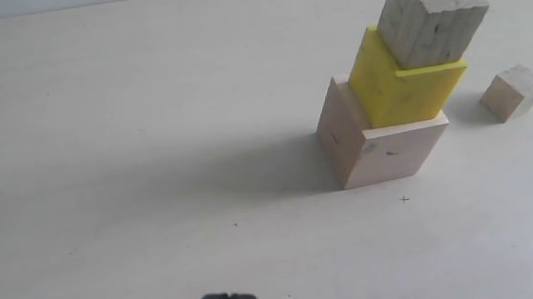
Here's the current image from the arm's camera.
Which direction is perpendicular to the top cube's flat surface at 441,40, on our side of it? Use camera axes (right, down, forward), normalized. x=0.26, y=0.75, z=-0.61
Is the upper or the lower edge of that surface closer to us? Upper.
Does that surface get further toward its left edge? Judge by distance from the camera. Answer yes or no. No.
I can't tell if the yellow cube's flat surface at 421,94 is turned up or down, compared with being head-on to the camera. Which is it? Down.
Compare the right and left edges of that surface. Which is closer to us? Left.
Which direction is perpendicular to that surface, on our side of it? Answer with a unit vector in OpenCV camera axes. x=0.26, y=0.75, z=-0.61
